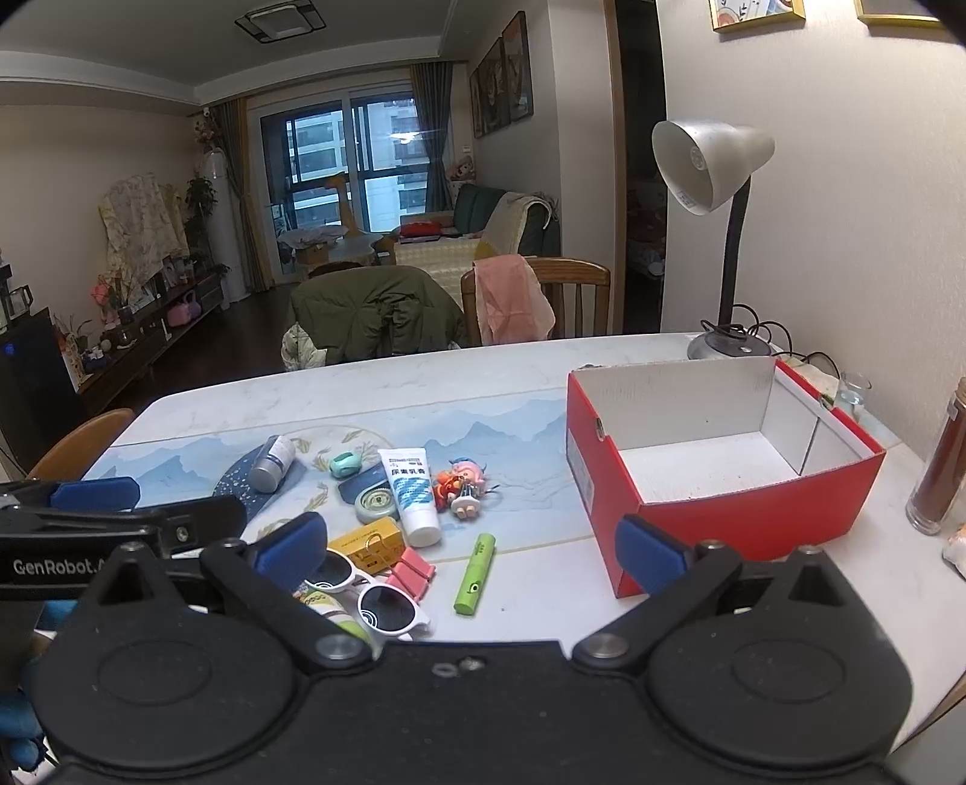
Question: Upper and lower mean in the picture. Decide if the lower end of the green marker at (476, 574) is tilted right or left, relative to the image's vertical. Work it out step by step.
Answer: Ends: lower (462, 615); upper (489, 534)
Result: Left

